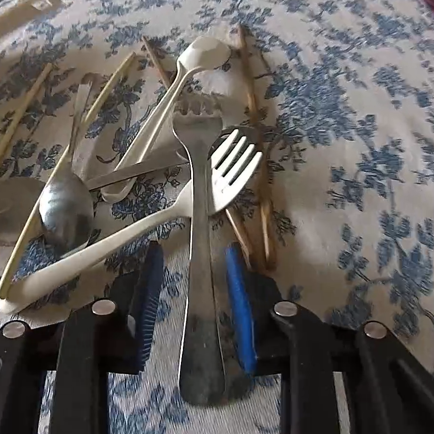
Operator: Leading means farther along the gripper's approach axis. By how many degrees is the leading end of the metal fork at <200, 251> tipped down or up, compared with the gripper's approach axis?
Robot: 46° up.
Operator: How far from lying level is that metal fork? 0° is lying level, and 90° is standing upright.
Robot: 3°.
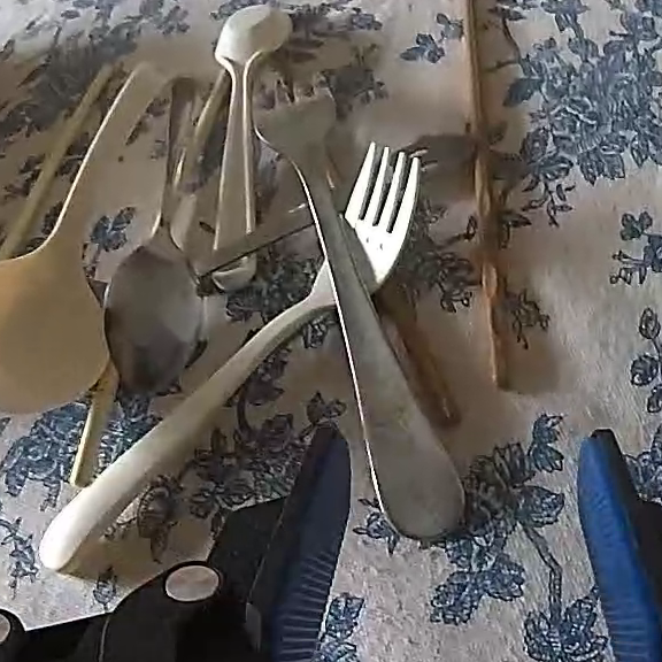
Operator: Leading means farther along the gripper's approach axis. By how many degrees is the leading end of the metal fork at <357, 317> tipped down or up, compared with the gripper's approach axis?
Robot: 42° up.
